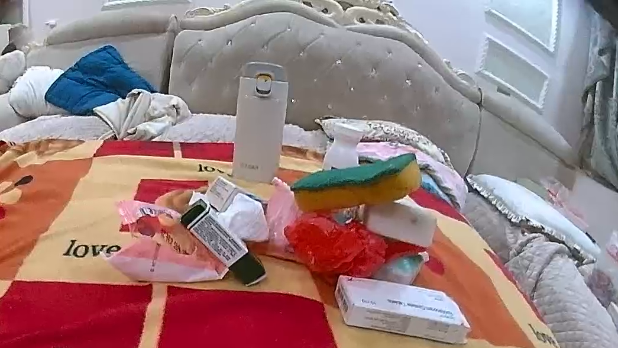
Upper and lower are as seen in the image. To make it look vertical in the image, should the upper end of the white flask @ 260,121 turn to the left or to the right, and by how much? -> Turn it to the left by 3 deg
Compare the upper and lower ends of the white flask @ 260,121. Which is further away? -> The lower end
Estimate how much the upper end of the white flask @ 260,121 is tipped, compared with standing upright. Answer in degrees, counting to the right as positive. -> -3
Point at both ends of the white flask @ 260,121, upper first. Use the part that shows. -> 263,62 and 256,181
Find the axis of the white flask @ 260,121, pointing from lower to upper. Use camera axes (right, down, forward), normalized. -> [0.16, -0.94, -0.30]
